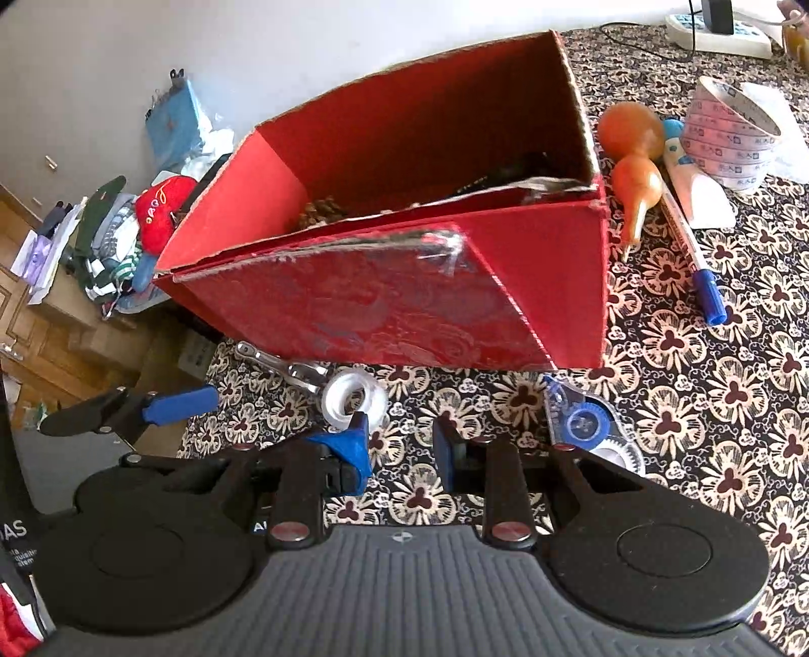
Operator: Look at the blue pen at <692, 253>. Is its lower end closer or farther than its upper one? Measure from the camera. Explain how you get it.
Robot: Ends: lower <719, 324>; upper <658, 185>
Axis, upper to lower (right, down, forward): [-0.07, 0.87, -0.49]
Result: Closer.
